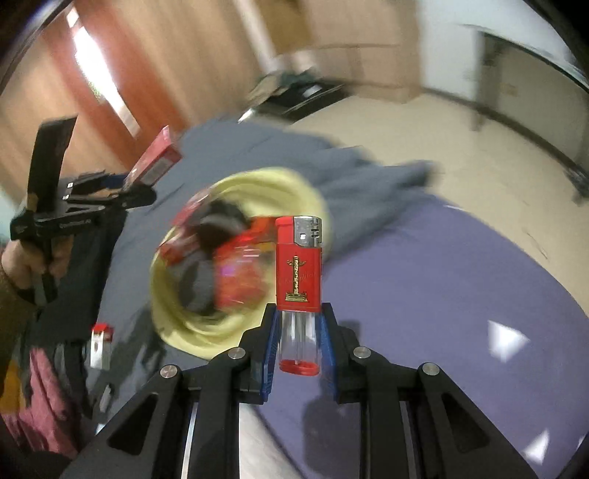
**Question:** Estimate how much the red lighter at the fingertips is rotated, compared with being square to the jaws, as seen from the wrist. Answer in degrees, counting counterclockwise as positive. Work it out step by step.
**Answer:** Ends: upper [297, 216]; lower [300, 375]
Axis, lower to upper (right, down, forward): x=-0.01, y=-0.97, z=0.23
Fingers: x=0.01, y=-0.21, z=0.98
Result: 1

